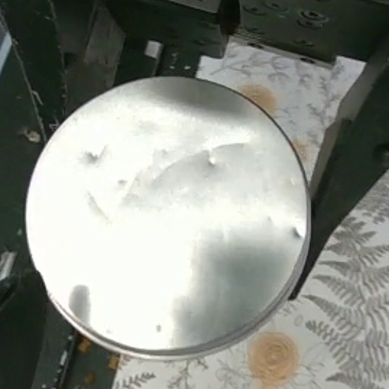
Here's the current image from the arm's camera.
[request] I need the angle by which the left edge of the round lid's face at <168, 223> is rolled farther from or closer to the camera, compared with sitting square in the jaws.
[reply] 3 deg closer.
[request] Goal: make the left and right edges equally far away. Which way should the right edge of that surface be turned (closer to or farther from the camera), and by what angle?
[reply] Turn it 3 deg farther from the camera.
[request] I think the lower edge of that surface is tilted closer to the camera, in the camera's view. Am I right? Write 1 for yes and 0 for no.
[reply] 1
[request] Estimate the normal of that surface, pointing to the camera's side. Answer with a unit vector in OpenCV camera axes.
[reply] x=-0.01, y=-0.30, z=-0.95
